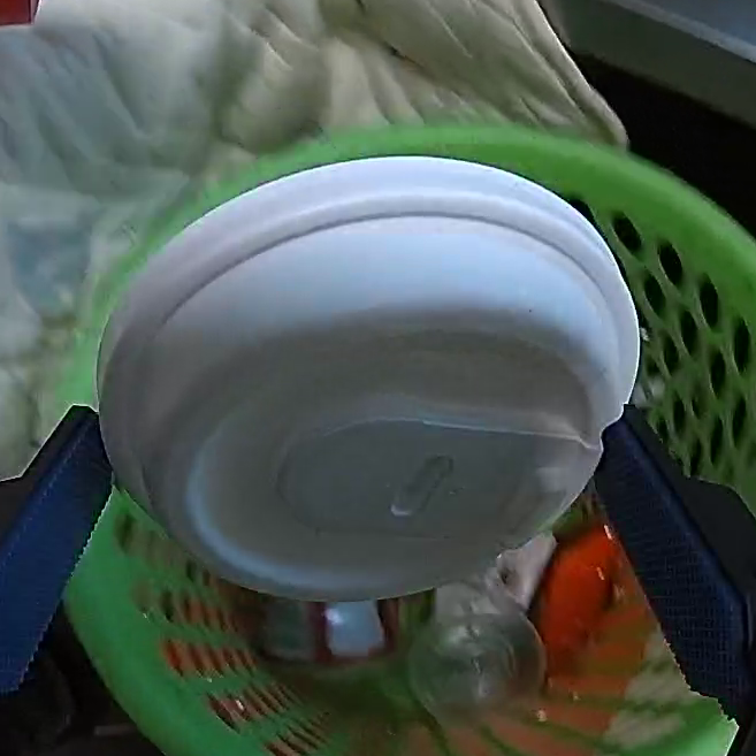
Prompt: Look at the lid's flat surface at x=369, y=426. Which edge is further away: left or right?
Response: the right edge

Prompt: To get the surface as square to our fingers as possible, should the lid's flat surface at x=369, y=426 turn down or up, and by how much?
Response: turn it up by 15 degrees

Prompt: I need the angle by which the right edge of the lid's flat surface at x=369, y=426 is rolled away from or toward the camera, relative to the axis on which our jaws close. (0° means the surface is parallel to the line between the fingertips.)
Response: away from the camera by 6 degrees

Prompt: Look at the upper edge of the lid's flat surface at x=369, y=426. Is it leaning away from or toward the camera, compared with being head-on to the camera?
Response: toward the camera

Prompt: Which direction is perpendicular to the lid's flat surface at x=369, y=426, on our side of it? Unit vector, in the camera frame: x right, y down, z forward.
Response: x=0.14, y=0.67, z=-0.73

